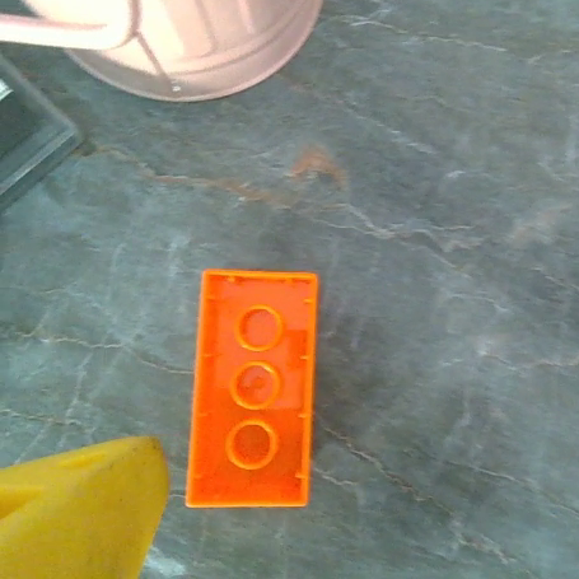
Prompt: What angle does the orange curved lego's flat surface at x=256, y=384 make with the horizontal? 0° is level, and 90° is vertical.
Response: 4°

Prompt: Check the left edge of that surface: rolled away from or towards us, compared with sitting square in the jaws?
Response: towards us

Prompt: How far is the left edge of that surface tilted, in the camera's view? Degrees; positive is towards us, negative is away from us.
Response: -5

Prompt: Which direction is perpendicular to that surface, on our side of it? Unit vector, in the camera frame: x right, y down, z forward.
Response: (-0.03, -0.12, -0.99)

